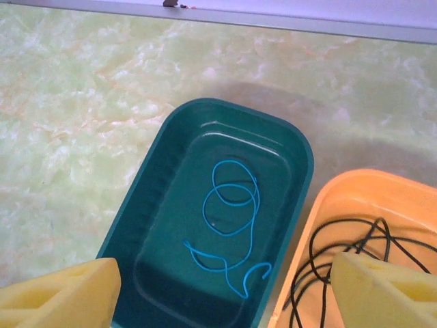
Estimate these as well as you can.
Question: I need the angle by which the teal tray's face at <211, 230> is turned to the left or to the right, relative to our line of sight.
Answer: 12 degrees to the left.

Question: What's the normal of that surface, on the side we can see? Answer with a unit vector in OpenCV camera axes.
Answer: (-0.18, -0.27, -0.95)

